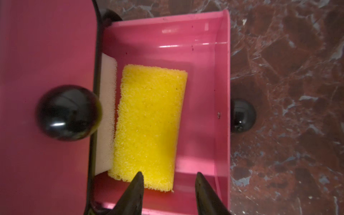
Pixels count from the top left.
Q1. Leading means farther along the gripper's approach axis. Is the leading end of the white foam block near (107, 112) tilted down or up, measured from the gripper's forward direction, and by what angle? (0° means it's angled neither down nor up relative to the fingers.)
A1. up by 61 degrees

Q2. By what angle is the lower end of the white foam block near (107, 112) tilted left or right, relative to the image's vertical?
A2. left by 3 degrees

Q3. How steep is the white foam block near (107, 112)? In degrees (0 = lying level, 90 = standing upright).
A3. 0 degrees

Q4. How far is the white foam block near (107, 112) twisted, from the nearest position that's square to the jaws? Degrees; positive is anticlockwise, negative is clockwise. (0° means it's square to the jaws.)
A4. -1

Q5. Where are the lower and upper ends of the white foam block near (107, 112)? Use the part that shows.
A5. (105, 173) and (110, 54)

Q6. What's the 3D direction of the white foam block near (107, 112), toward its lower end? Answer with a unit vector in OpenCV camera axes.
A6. [-0.03, 1.00, -0.05]

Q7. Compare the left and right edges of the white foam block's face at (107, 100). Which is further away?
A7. the right edge

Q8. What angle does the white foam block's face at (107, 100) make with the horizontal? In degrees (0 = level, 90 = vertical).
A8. 80 degrees

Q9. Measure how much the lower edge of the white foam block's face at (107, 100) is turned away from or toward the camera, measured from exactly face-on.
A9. toward the camera by 2 degrees

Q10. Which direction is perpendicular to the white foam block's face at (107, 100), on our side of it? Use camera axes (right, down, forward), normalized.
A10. [0.93, 0.01, -0.36]

